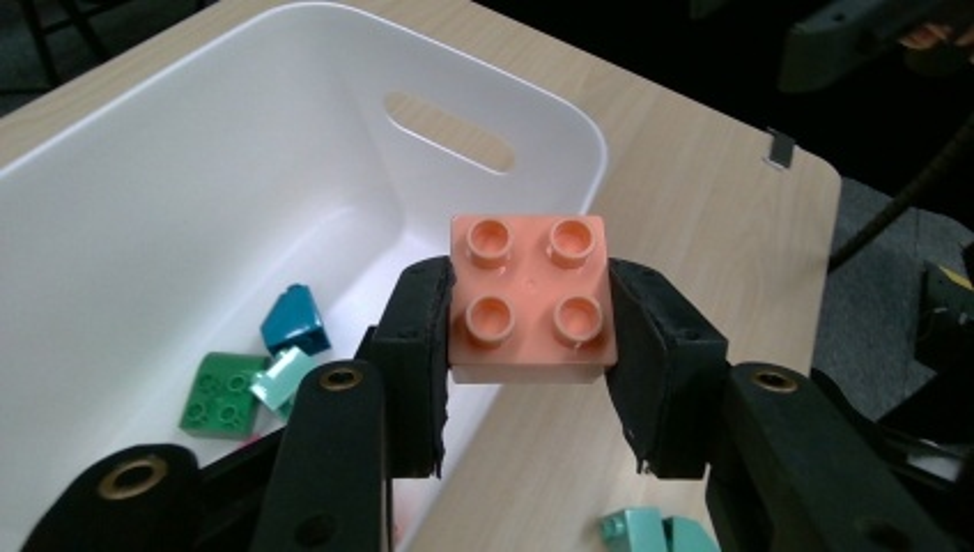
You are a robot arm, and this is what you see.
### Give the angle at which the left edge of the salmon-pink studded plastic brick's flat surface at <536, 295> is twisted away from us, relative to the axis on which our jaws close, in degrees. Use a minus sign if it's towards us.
0

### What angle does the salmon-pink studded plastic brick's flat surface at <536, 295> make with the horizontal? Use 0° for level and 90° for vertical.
11 degrees.

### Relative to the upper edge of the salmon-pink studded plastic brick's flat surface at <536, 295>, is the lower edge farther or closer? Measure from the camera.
Closer.

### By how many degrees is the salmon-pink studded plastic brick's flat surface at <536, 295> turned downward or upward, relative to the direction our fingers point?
42 degrees upward.

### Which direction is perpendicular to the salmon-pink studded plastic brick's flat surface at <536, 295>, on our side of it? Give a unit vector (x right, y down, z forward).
x=0.00, y=-0.42, z=-0.91

